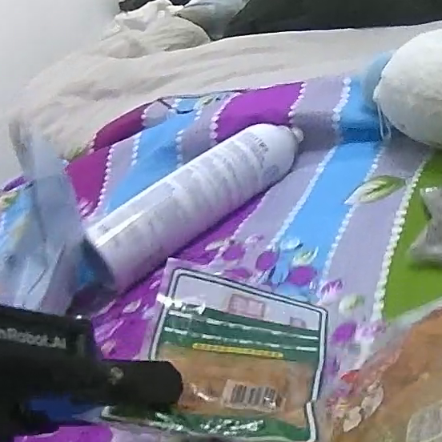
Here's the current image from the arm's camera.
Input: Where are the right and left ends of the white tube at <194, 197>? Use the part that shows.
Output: <297, 130> and <96, 271>
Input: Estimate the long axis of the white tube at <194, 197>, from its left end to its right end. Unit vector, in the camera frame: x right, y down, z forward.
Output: [0.72, -0.52, 0.46]
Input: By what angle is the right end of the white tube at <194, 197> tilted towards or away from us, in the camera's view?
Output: 27° away from us
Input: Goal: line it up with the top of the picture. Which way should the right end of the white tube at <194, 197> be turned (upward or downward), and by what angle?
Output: Turn it 35° downward
